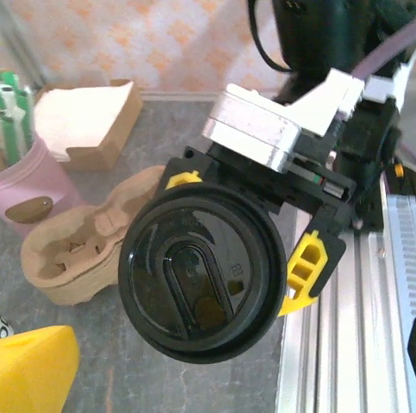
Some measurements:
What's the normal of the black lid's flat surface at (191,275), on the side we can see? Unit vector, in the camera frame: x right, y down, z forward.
[-0.29, 0.02, -0.96]
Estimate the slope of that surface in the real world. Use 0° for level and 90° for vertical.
40°
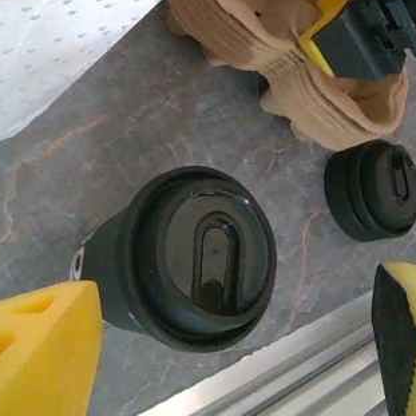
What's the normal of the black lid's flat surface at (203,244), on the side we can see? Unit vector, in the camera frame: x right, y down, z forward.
[0.59, -0.19, -0.79]
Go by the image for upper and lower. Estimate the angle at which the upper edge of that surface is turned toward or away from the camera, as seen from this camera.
Away from the camera by 10°
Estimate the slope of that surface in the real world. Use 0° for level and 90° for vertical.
3°
